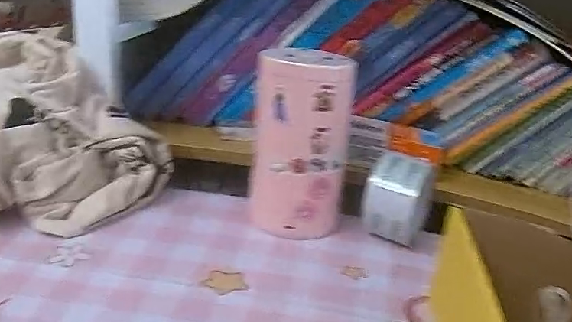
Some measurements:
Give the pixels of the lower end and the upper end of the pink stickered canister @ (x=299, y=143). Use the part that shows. (x=294, y=238) and (x=303, y=48)
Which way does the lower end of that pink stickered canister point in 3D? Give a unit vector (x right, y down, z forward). (-0.04, 0.94, 0.33)
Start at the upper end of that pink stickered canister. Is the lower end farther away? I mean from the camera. yes
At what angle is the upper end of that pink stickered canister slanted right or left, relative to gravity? left by 3 degrees
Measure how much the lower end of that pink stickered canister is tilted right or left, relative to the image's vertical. left by 3 degrees
